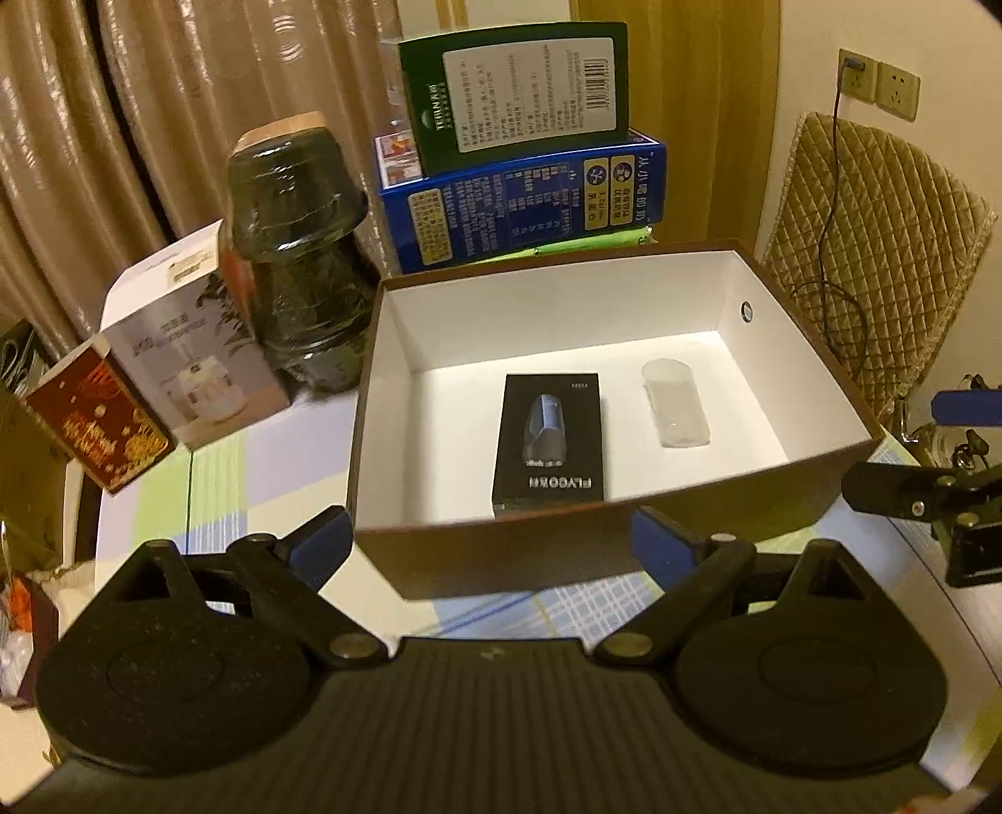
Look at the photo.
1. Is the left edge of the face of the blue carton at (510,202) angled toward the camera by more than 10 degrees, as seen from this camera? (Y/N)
Y
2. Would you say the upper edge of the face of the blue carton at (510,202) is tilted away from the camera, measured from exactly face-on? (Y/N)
N
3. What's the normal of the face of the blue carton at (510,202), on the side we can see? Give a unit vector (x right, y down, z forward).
x=0.27, y=0.70, z=-0.66
